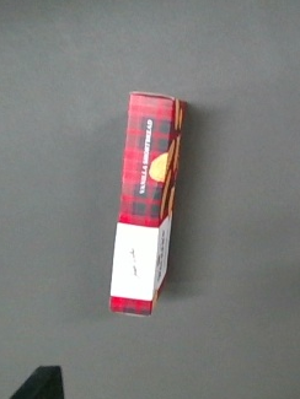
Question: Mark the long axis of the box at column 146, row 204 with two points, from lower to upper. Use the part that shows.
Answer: column 134, row 313 and column 159, row 94

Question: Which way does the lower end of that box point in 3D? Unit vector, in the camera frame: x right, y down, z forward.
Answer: [-0.11, 0.97, 0.22]

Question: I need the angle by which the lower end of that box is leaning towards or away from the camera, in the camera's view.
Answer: 14° away from the camera

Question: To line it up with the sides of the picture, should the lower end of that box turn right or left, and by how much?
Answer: turn it 6° right

